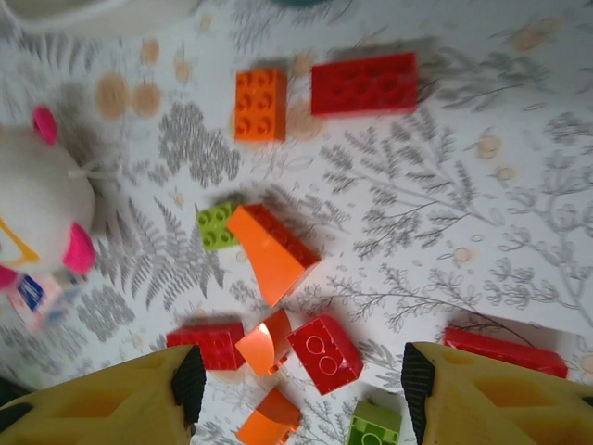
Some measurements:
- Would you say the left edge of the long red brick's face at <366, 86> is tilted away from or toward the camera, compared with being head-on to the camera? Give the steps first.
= Normal (right, down, forward): [-0.38, 0.14, -0.91]
Result: Away.
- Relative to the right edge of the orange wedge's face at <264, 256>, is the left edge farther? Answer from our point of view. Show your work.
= Normal (right, down, forward): [-0.38, 0.11, -0.92]
Result: Yes.
